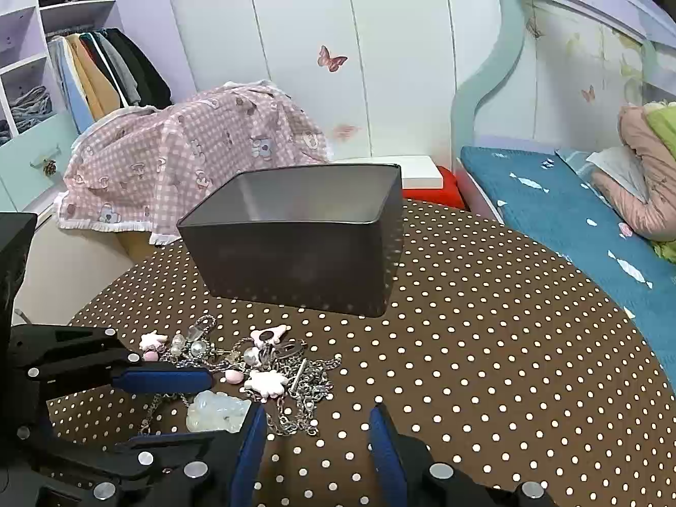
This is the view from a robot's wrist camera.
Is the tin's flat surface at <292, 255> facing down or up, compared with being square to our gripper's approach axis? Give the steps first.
Normal (right, down, forward): x=-0.29, y=0.58, z=-0.76
Fingers: x=-0.07, y=-0.01, z=1.00
Result: Down.
